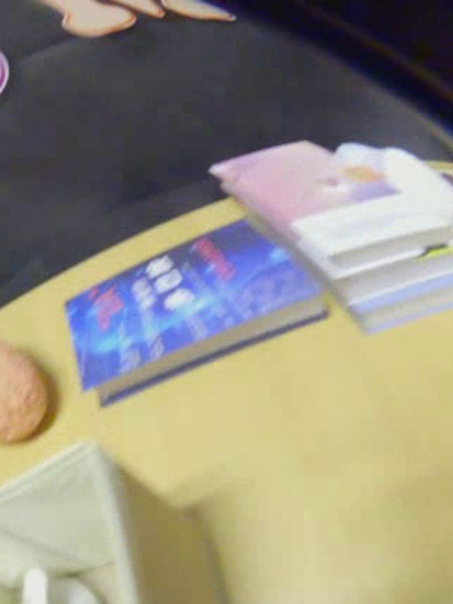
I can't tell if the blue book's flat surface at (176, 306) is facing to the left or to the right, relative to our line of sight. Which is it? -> Left.
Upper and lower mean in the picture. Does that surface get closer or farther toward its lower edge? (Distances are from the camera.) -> Closer.
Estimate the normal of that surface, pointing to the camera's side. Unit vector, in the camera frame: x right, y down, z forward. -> (-0.31, -0.66, -0.68)
